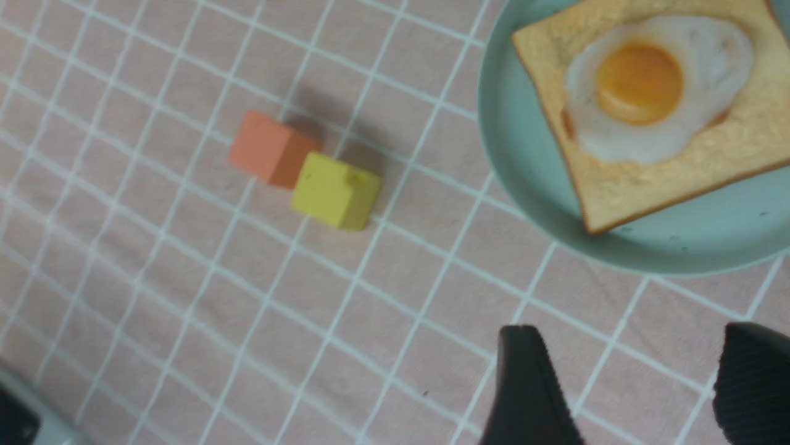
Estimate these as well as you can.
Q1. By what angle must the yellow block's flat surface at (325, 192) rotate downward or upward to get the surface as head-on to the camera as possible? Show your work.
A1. Normal (right, down, forward): [-0.31, -0.01, -0.95]
Result: turn it 3° down

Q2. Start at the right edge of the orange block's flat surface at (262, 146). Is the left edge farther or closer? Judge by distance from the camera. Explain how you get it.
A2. Normal (right, down, forward): [-0.39, -0.06, -0.92]
Result: farther

